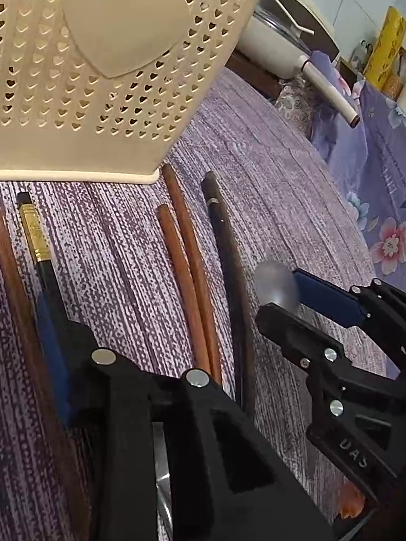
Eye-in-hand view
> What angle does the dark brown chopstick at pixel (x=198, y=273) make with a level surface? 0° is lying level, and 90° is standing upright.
0 degrees
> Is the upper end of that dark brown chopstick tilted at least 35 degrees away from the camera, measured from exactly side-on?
No
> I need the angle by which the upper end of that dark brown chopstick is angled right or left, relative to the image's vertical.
Left by 13 degrees
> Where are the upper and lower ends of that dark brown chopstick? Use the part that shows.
(x=164, y=163) and (x=216, y=385)
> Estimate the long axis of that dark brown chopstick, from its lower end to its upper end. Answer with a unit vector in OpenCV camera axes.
x=-0.26, y=-0.89, z=0.38
